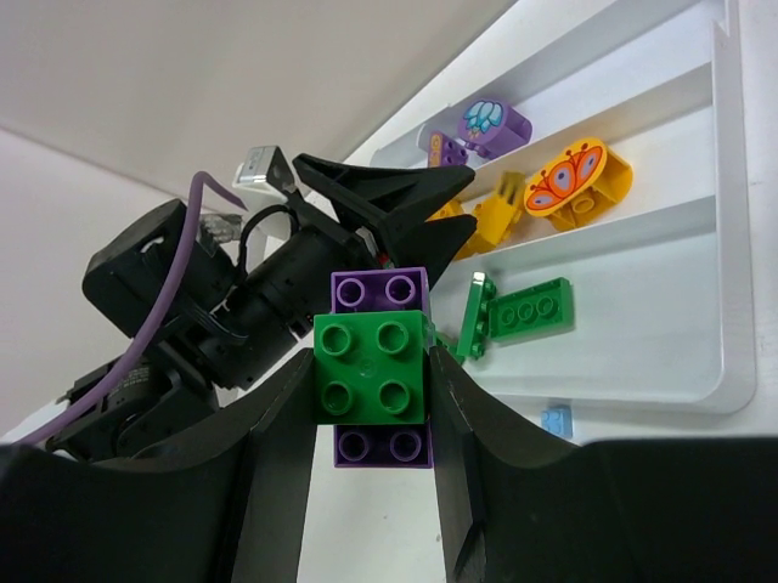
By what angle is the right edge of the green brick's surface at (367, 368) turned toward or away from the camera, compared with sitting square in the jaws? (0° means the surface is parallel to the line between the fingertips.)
Toward by 5 deg.
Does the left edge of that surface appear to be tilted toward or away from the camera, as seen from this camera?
Away.
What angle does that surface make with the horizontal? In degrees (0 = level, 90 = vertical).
53 deg.
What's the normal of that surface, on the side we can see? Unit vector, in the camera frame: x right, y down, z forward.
(-0.10, -0.07, -0.99)
